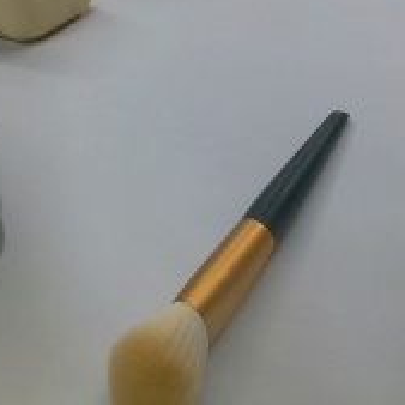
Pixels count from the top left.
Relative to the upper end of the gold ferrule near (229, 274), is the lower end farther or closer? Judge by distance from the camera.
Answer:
closer
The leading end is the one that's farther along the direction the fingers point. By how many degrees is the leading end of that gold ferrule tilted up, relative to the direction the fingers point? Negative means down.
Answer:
18
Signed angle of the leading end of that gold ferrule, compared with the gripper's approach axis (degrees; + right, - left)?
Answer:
34
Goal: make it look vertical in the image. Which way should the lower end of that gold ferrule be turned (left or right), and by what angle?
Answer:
turn it 36 deg right
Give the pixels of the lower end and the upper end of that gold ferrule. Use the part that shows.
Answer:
(193, 324) and (263, 226)
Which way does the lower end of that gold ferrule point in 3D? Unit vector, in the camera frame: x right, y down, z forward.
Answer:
[-0.53, 0.60, -0.60]
